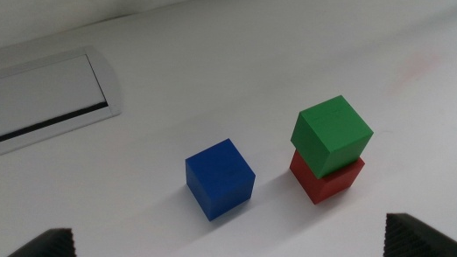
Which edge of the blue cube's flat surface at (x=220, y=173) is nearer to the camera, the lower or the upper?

The lower edge.

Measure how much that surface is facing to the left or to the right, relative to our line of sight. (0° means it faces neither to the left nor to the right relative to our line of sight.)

To the right by 2°.

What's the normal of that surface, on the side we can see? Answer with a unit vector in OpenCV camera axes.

x=0.06, y=-0.45, z=-0.89

